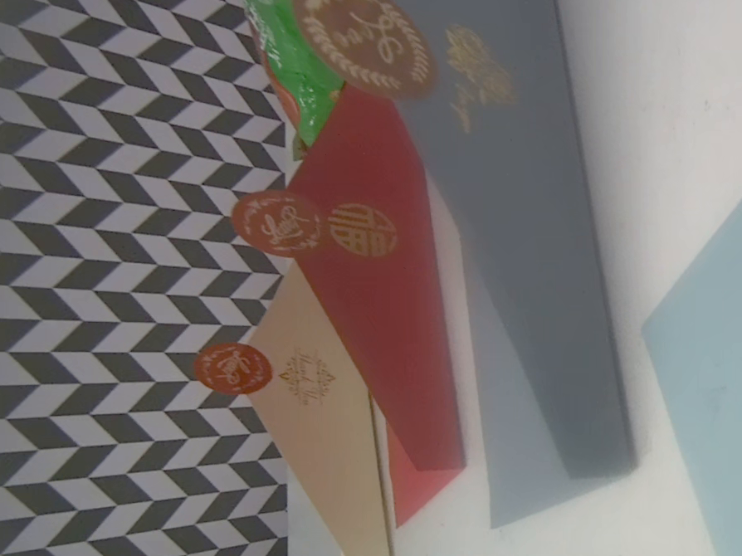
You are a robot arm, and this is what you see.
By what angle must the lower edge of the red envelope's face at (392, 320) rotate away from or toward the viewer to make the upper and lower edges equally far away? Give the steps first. Normal (right, down, forward): [0.31, -0.45, -0.84]
Result: Turn it away from the viewer by 25 deg.
